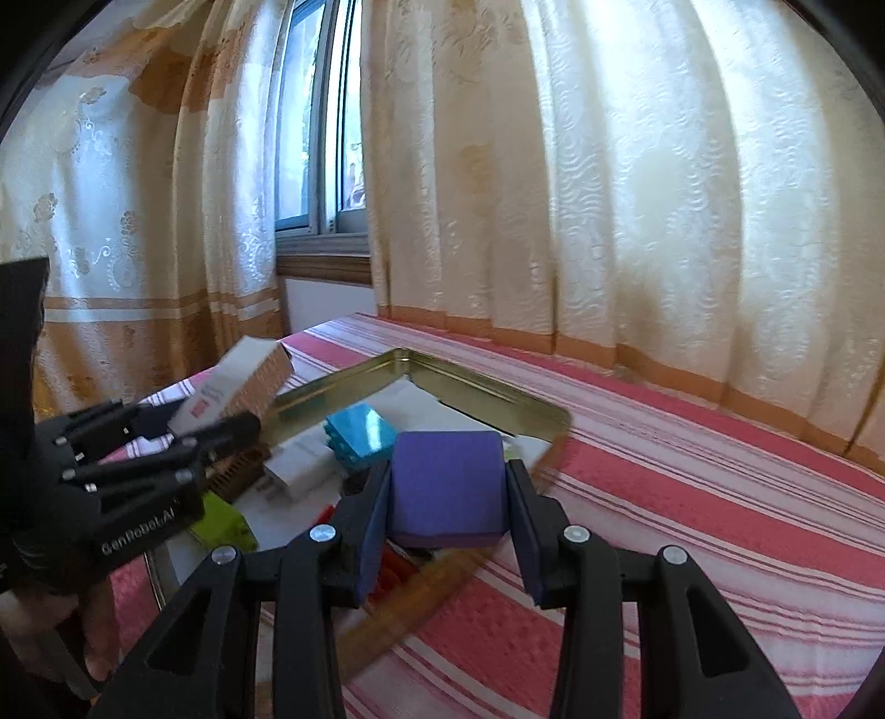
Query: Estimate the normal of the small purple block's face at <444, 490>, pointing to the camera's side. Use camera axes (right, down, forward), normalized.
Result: [-0.06, -0.69, -0.72]
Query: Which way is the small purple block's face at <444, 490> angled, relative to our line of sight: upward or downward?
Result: upward
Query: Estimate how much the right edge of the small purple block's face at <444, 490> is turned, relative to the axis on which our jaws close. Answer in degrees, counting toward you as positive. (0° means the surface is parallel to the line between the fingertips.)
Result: 3
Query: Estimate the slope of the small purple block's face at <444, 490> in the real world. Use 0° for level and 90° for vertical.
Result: 21°
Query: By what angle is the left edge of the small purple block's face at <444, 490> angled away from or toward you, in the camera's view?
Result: 3° away from me
